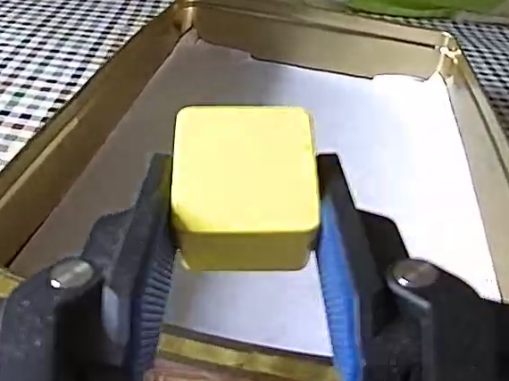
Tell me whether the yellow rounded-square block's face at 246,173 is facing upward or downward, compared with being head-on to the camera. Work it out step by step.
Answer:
Normal (right, down, forward): [-0.01, -0.41, -0.91]
Result: Up
